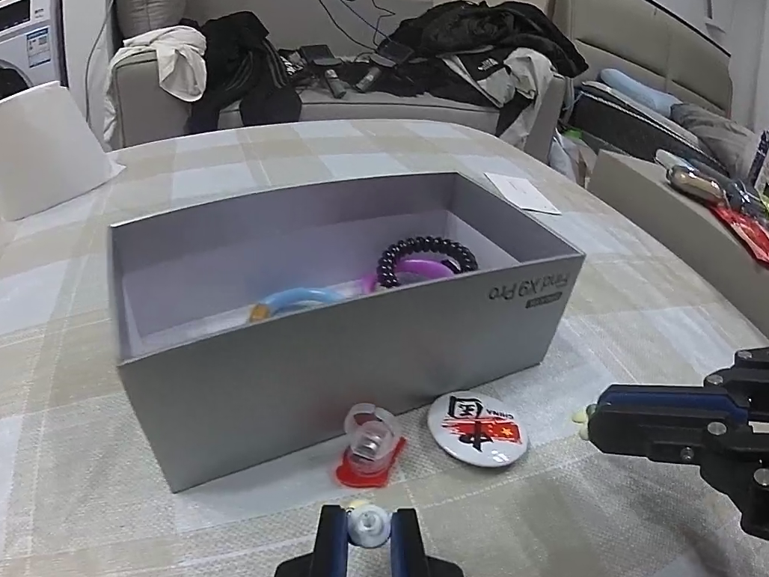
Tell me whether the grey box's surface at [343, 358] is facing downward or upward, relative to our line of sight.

Down

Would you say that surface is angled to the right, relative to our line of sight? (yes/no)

Yes

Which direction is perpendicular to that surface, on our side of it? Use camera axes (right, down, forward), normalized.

(0.49, 0.52, -0.70)

